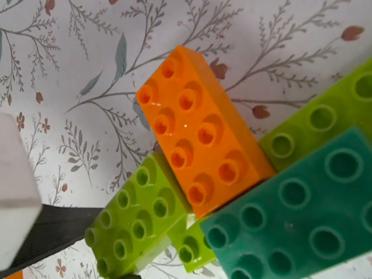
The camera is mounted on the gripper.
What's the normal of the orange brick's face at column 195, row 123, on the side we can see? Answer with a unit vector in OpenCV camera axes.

[-0.51, -0.02, -0.86]

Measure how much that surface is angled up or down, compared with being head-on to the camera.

Up by 4°.

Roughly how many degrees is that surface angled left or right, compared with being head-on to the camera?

Left by 29°.

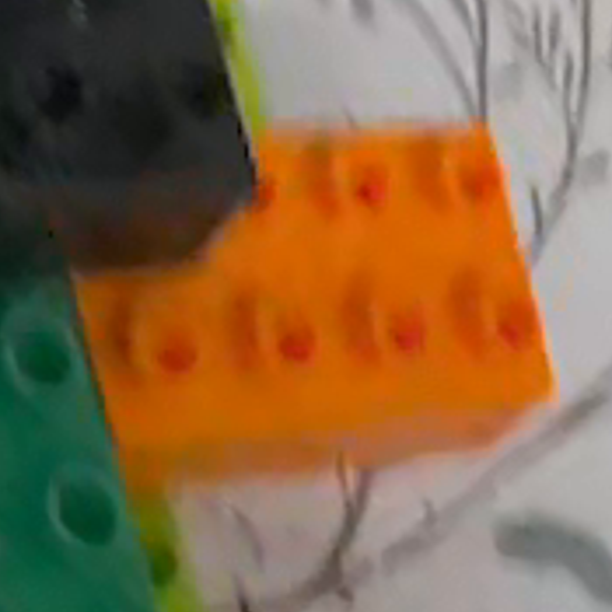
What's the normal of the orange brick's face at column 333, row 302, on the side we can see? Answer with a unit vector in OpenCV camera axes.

[0.45, -0.37, -0.81]

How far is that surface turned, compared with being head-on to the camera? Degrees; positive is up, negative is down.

25

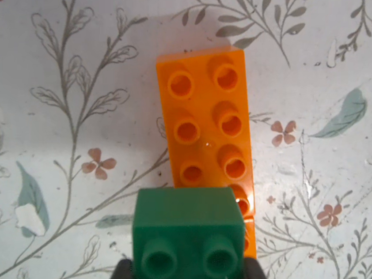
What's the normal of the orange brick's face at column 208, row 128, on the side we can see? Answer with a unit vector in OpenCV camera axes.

[0.04, 0.32, -0.95]

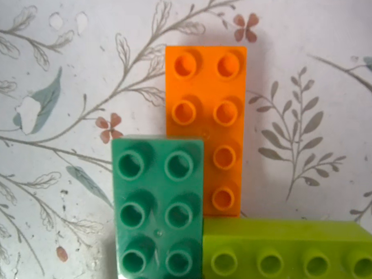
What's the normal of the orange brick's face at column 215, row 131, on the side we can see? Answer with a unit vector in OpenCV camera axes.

[-0.02, -0.01, -1.00]

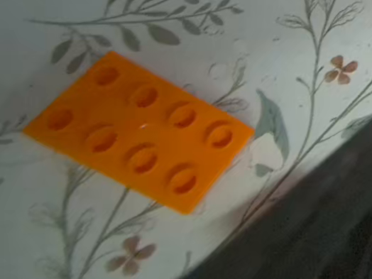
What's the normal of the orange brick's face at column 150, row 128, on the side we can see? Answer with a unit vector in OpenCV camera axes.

[-0.18, -0.06, -0.98]

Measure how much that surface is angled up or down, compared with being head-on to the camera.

Up by 5°.

